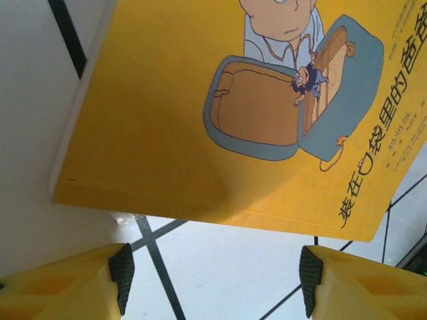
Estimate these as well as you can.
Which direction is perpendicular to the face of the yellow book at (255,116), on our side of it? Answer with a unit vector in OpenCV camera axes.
(0.50, 0.31, -0.81)

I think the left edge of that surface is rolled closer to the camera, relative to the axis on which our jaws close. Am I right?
Yes

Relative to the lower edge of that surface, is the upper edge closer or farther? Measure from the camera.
Closer

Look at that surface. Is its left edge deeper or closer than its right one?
Closer

